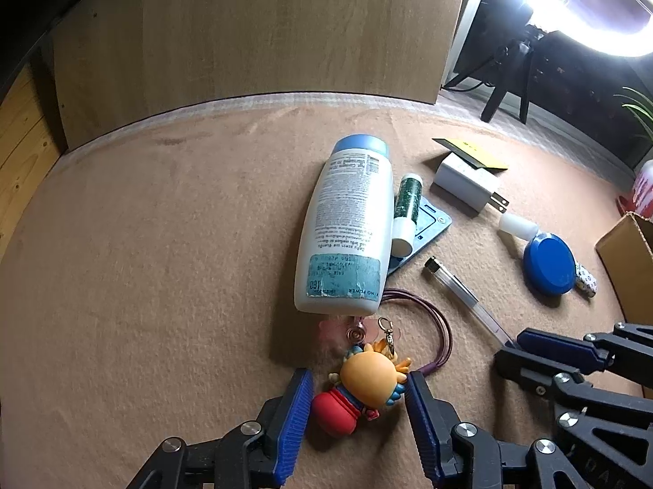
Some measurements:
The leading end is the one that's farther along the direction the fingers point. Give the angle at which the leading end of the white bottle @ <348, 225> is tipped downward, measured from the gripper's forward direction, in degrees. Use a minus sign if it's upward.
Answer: -48
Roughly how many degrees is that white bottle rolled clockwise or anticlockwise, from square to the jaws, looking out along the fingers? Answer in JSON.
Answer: {"direction": "clockwise", "degrees": 6}
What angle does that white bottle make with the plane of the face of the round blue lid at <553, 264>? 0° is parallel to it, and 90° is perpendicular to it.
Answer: 17 deg
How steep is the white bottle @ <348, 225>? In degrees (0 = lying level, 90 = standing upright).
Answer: 1 deg
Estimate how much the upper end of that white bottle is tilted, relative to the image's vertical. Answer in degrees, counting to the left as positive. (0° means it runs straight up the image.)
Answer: -8
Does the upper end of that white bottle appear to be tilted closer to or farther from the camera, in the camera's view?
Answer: farther
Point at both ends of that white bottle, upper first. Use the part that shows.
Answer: <362, 134> and <335, 316>
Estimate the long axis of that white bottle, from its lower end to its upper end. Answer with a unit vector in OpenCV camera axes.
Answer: x=0.15, y=-0.78, z=0.61
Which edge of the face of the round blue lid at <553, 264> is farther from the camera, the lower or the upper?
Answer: upper
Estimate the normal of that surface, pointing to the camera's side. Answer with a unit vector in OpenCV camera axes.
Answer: x=-0.14, y=-0.37, z=-0.92
